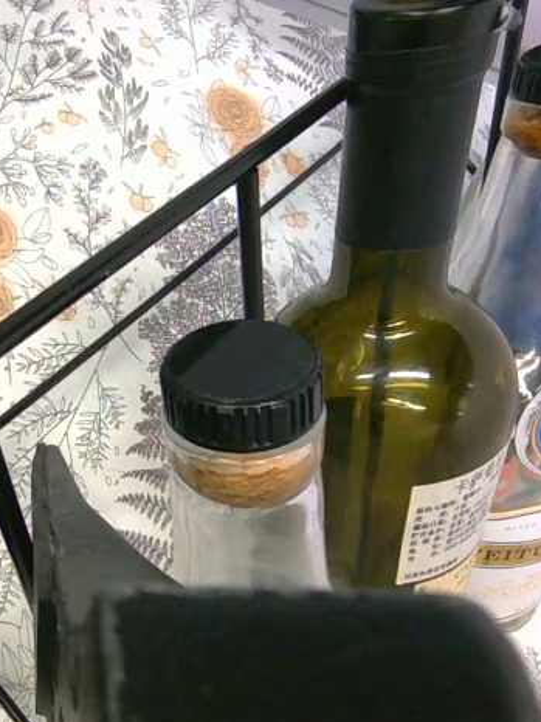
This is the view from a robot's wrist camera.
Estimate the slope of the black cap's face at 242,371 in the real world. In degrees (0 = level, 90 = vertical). 36 degrees
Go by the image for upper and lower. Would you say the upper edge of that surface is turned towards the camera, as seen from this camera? no
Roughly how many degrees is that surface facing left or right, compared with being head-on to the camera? right by 6 degrees
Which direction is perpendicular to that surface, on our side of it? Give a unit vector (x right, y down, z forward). [0.10, -0.71, -0.70]
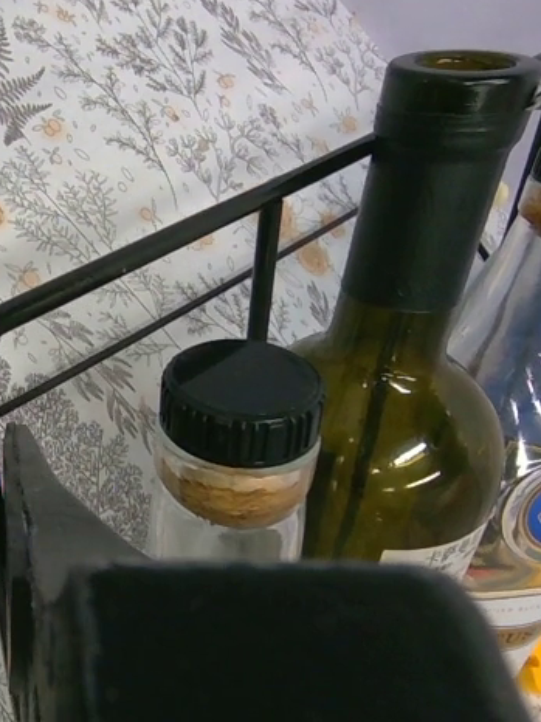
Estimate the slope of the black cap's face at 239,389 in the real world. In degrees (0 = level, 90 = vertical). 34 degrees
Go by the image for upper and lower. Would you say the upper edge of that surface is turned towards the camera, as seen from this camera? no
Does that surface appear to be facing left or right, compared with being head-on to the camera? right
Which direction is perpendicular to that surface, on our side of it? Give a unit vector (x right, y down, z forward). [0.27, -0.76, -0.59]
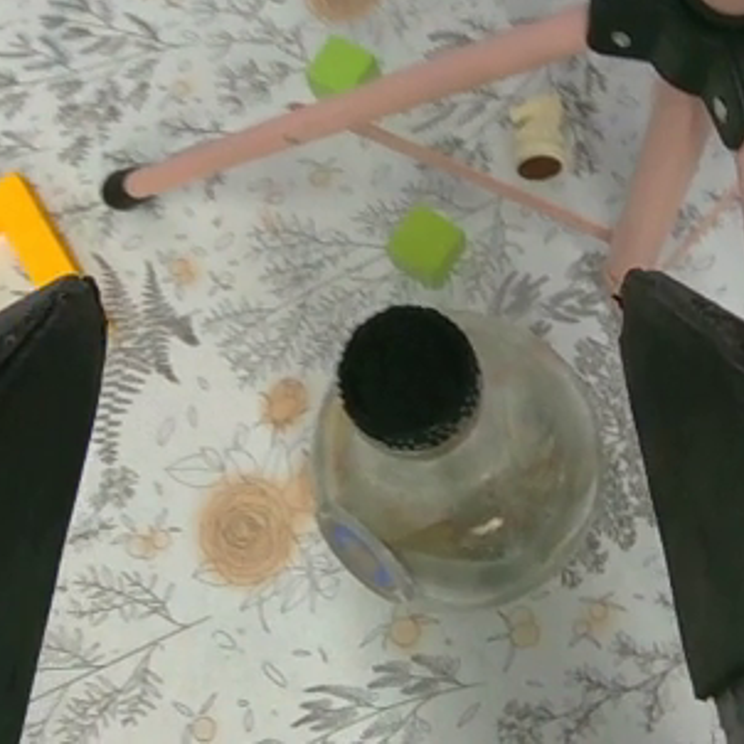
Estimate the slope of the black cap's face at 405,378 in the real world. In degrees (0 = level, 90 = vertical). 4 degrees
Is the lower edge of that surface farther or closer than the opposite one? closer
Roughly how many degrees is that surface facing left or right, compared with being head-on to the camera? left by 4 degrees
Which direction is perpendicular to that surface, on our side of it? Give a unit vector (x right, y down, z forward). [-0.09, -0.18, -0.98]
